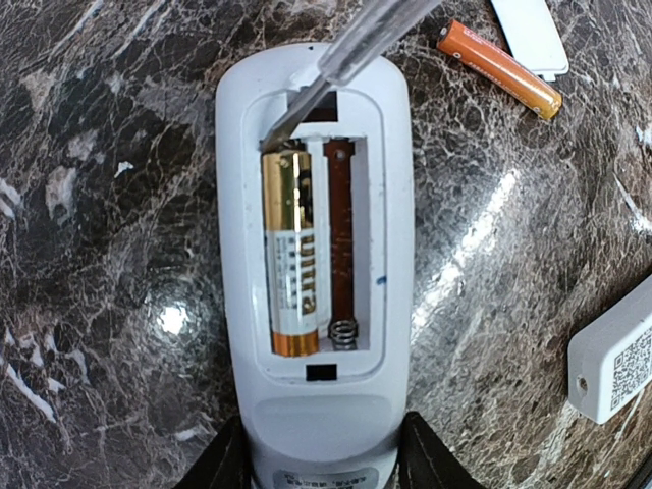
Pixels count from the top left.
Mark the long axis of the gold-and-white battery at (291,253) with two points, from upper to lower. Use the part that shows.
(285,150) and (297,356)
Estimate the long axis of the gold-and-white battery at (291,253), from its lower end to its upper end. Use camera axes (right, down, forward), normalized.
x=-0.04, y=-0.99, z=-0.15
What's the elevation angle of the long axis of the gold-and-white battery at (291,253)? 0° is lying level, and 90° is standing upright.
2°
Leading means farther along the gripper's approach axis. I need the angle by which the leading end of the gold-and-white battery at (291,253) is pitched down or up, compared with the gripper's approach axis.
up by 75°
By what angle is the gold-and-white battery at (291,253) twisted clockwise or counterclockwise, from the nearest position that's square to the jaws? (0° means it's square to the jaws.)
counterclockwise by 1°
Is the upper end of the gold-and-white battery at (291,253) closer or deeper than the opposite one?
closer
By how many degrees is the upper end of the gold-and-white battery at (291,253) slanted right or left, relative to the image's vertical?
left by 3°
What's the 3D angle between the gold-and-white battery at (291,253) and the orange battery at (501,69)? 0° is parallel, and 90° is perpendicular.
64°
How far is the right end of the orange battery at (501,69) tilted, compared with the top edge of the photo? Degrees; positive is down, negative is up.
35
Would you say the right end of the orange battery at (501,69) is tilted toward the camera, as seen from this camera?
no
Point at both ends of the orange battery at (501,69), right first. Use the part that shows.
(558,112) and (441,32)
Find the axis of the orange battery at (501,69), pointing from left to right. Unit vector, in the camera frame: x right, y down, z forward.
x=0.91, y=0.38, z=0.16
